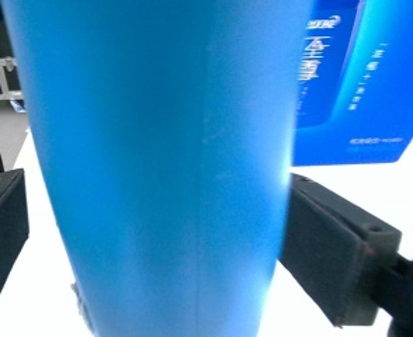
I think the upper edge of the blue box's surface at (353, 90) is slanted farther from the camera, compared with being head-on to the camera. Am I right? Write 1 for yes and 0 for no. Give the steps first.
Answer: Normal (right, down, forward): [0.23, 0.60, -0.77]
Result: 0
